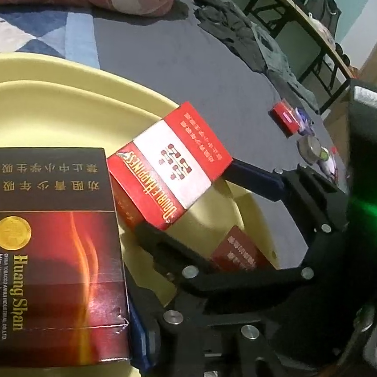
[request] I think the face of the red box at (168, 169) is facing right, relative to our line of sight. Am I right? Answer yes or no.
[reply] Yes.
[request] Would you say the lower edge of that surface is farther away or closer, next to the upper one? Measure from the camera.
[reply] Closer.
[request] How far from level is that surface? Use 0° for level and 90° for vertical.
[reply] 16 degrees.
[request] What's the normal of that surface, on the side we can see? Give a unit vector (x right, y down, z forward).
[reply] (0.43, -0.36, -0.83)
